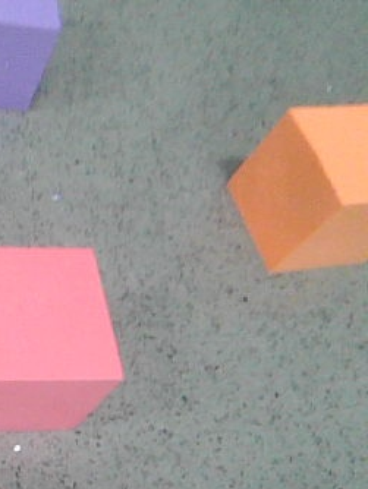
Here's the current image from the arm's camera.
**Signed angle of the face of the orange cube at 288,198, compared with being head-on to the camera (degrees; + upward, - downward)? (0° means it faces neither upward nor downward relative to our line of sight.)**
-6

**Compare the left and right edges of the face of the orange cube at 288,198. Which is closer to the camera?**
right

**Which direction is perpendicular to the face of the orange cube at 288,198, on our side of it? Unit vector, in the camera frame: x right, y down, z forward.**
[-0.85, 0.09, -0.53]

